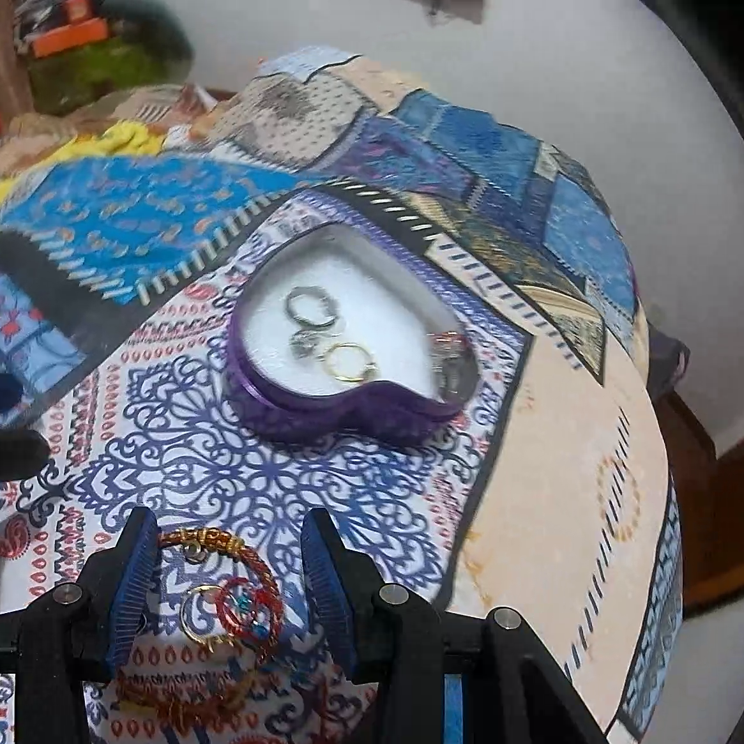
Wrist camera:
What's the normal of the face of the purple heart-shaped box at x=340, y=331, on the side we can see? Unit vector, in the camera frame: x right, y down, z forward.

[0.43, -0.55, -0.72]

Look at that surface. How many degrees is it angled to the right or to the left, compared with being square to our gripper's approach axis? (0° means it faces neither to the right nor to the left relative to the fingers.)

9° right

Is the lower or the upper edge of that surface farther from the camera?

upper

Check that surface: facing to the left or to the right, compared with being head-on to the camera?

right

